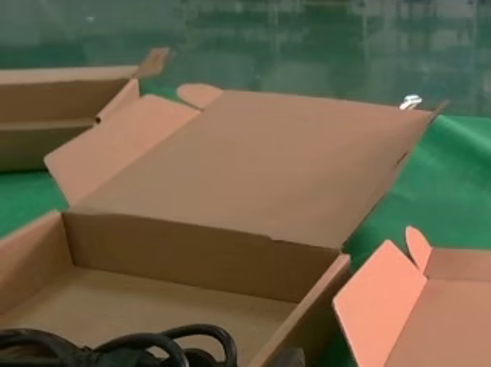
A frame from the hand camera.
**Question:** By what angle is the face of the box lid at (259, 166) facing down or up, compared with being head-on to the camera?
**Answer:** 61° up

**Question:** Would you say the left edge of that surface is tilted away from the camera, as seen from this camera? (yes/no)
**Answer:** yes

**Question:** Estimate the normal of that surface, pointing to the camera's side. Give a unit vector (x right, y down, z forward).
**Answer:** x=-0.17, y=-0.85, z=-0.50

